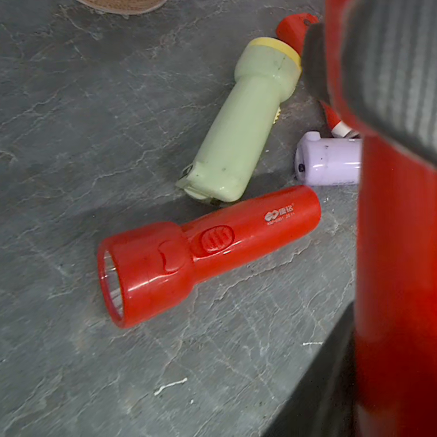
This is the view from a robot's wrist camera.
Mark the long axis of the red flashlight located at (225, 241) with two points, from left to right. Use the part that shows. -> (103, 296) and (318, 198)
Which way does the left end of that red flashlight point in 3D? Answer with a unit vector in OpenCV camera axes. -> x=-0.86, y=0.30, z=-0.41
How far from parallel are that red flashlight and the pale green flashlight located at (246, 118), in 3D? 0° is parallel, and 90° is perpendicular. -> 49°
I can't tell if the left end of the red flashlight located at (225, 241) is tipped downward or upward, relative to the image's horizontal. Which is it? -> Downward
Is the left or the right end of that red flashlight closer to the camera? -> The left end
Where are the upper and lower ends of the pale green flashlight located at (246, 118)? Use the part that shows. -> (281, 41) and (207, 202)
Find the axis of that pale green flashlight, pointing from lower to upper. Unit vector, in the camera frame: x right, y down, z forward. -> x=0.32, y=-0.91, z=0.24
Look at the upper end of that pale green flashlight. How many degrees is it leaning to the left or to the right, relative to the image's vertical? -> 24° to the right
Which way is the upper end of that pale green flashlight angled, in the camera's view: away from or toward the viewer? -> Away from the viewer
